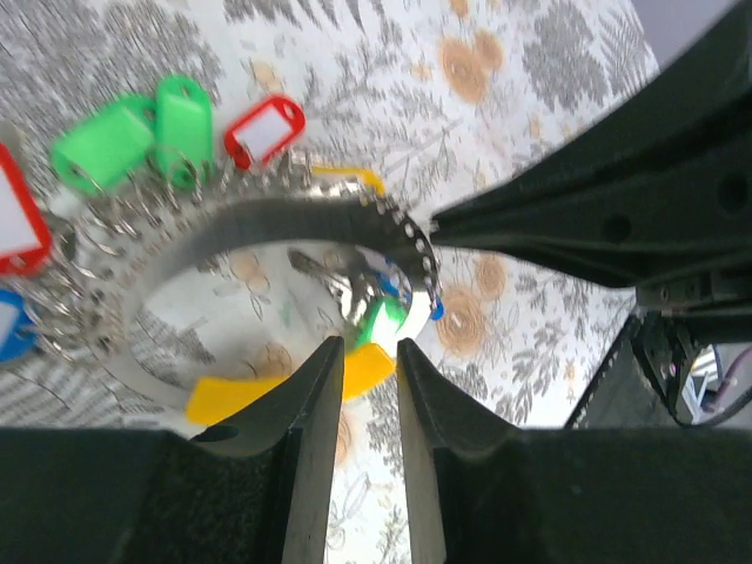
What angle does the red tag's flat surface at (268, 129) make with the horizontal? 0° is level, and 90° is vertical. 3°.
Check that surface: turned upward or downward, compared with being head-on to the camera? Upward.
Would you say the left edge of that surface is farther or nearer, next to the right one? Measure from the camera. Nearer.
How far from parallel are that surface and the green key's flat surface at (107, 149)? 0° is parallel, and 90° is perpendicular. 2°.
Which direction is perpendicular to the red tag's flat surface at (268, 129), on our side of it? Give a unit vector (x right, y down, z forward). [0.61, -0.16, -0.78]
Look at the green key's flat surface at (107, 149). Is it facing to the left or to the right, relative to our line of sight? To the right.
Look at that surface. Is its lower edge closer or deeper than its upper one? Closer.
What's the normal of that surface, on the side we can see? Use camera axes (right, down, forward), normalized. [0.61, -0.19, -0.77]
